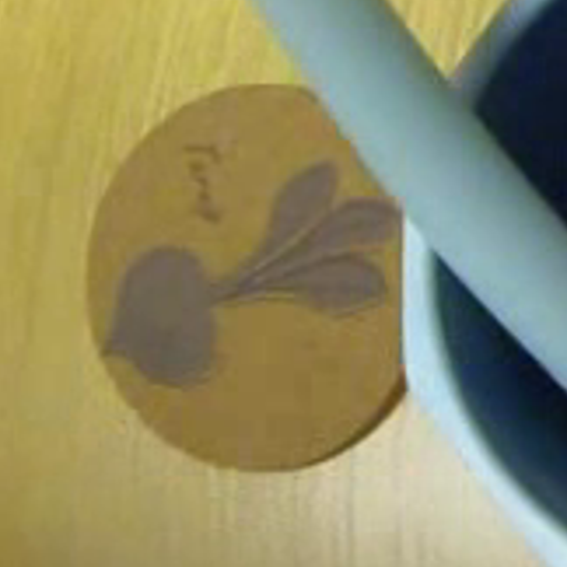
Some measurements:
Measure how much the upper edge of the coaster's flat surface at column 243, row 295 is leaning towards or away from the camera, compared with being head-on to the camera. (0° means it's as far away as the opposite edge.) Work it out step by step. Normal (right, down, forward): [-0.57, -0.06, -0.82]
Result: 4 deg away from the camera.
